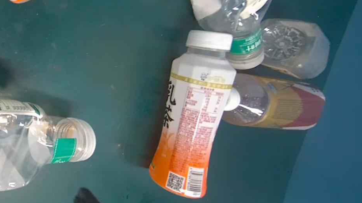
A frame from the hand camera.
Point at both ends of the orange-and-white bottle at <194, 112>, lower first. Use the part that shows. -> <172, 192> and <216, 32>
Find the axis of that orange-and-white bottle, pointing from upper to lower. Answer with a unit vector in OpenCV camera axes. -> (-0.27, 0.94, 0.21)
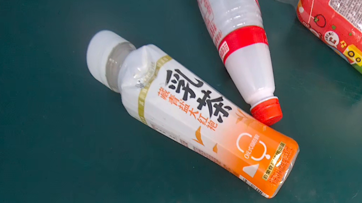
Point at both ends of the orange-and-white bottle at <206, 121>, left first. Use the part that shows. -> <89, 44> and <287, 175>
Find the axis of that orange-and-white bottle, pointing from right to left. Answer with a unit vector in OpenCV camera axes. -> (-0.82, -0.46, 0.34)
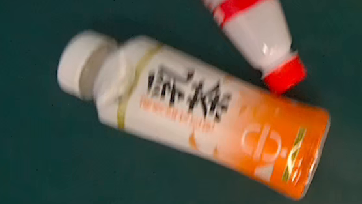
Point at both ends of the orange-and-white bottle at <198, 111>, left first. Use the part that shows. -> <62, 52> and <317, 163>
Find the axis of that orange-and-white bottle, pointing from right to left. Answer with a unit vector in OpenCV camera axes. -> (-0.88, -0.41, 0.25)
